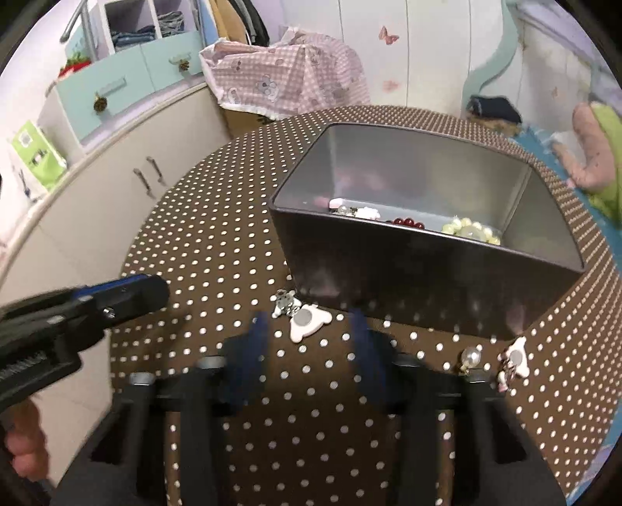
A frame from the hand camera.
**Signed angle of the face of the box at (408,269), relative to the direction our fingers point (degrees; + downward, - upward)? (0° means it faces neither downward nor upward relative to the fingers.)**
39

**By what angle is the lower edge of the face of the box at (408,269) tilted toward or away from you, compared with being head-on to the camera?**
away from me by 51°

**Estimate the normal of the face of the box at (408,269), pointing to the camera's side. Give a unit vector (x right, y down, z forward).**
x=-0.35, y=0.73, z=-0.58

